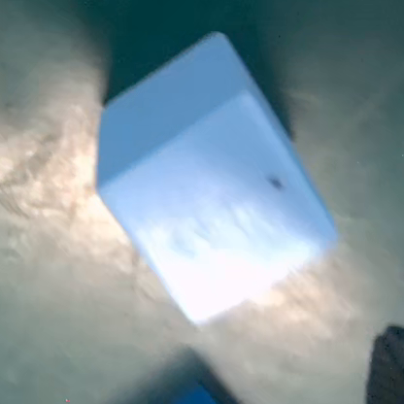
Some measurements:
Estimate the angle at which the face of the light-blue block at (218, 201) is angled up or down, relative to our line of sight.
30° down
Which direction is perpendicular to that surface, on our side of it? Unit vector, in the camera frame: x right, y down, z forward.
(0.09, 0.50, -0.86)
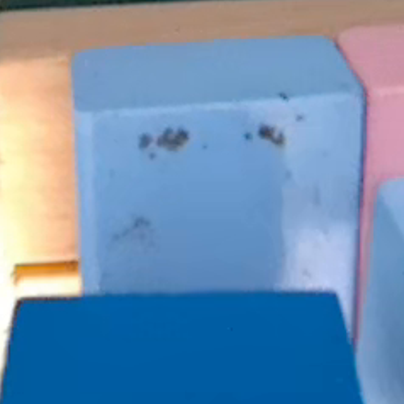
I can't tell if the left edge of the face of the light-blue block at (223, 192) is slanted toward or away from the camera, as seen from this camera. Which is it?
Toward
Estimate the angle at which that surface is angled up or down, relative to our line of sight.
30° down
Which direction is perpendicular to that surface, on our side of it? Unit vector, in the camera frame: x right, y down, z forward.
(0.14, 0.50, -0.85)
